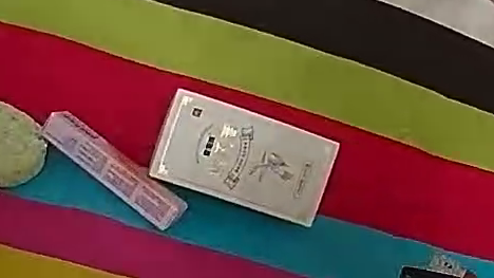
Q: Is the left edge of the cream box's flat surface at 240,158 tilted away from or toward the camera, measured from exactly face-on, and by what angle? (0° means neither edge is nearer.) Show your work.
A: Normal (right, down, forward): (0.22, -0.21, -0.95)
Result: Toward the camera by 12°.
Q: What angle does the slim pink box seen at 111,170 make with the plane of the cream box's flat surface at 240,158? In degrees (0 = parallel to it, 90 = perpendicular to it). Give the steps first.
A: Ends: right 176,223; left 47,118
Axis, left to right (right, down, forward): (0.77, 0.62, -0.14)
Other normal: (0.22, -0.21, -0.95)
Result: 10°.
